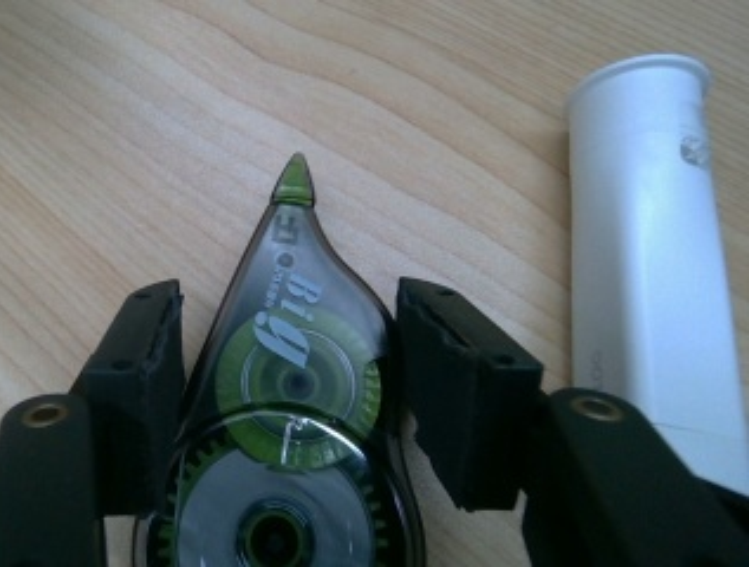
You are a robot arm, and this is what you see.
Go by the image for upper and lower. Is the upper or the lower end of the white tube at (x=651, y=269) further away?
Upper
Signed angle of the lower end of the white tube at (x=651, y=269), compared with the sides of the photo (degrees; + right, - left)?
9
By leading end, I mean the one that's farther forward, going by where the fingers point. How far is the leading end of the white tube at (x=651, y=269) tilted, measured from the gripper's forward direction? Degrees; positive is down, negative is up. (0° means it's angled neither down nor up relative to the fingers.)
-53
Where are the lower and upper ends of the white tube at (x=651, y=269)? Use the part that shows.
(x=687, y=486) and (x=618, y=63)
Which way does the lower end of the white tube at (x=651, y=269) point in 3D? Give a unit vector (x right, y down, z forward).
(-0.03, 0.94, -0.34)
